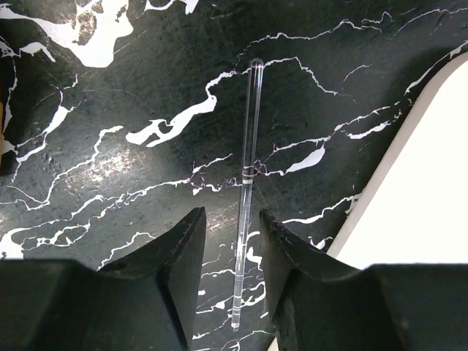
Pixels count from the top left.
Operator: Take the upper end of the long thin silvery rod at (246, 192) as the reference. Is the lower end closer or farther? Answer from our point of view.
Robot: Farther
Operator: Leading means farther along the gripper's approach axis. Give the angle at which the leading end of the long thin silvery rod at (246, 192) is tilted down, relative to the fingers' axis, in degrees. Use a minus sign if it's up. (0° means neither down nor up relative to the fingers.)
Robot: -65
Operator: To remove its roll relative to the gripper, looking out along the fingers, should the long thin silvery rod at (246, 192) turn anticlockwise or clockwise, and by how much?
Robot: Turn it 3° anticlockwise
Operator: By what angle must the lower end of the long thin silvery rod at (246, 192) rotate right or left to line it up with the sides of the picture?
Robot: Turn it 5° right
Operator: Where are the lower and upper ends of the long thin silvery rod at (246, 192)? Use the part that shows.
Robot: (234, 330) and (256, 58)
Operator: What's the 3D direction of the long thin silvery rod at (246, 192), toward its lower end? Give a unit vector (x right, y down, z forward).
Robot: [-0.05, 0.91, 0.41]
